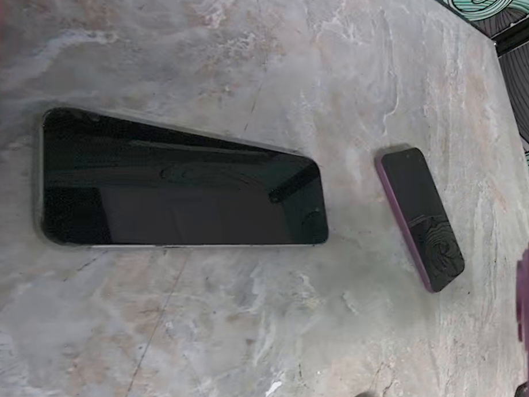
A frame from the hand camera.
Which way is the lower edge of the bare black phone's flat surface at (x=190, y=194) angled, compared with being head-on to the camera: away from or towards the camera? Towards
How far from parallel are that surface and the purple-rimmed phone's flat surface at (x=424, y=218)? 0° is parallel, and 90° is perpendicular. 2°
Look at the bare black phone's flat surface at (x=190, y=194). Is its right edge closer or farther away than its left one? Farther away
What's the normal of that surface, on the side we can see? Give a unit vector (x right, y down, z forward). [0.48, -0.33, -0.82]
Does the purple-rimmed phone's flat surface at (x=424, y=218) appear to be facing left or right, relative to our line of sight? Right
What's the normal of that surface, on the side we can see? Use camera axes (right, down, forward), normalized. [0.49, -0.29, -0.82]
